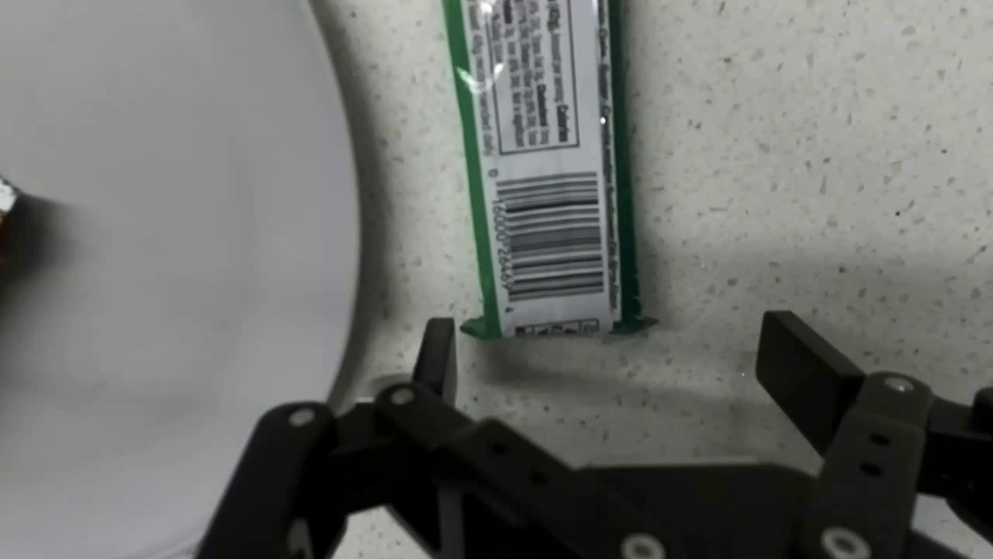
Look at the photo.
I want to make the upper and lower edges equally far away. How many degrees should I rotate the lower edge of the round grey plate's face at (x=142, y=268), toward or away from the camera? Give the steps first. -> Normal (right, down, forward): (-0.04, 0.31, -0.95)
Result: Turn it 20° toward the camera.
